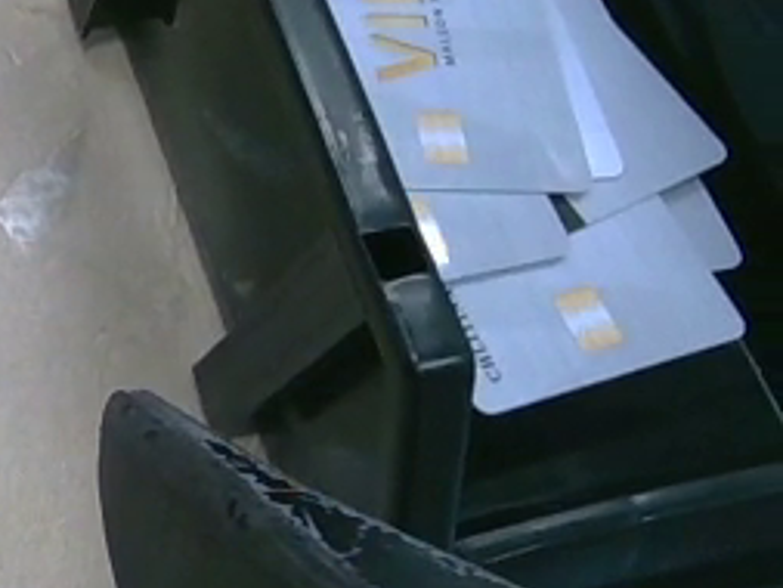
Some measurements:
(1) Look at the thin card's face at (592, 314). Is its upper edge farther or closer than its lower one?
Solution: Farther
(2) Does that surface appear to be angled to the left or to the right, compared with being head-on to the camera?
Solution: Right
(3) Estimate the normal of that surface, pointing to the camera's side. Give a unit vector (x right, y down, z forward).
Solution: (0.41, -0.35, -0.84)
